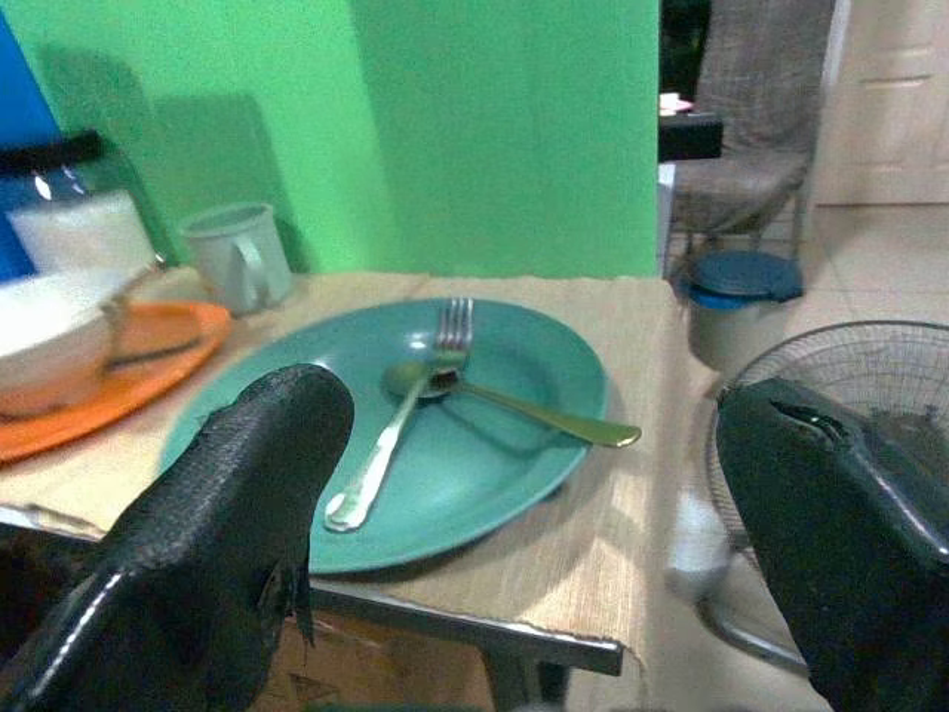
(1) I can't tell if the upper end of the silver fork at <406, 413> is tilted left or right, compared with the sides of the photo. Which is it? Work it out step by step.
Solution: Ends: upper <476, 302>; lower <332, 531>
Result: Right.
